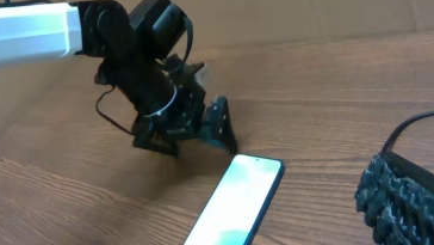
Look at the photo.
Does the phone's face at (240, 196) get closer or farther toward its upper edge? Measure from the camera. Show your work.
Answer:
Normal (right, down, forward): [-0.40, -0.70, -0.59]
Result: farther
